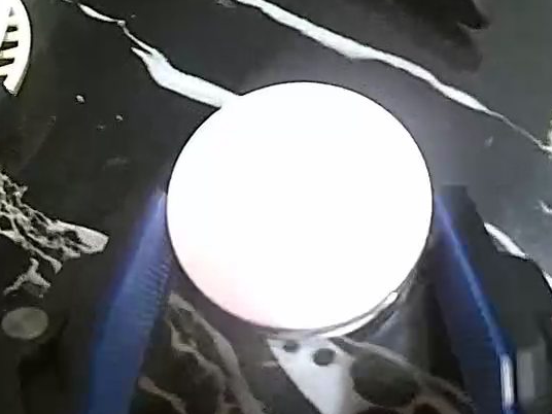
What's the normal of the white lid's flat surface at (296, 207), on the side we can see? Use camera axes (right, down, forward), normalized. (-0.14, -0.31, -0.94)
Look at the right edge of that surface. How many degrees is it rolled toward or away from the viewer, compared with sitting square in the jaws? toward by 7 deg
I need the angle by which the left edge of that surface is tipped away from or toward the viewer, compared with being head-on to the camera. away by 7 deg
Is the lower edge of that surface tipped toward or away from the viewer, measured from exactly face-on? toward
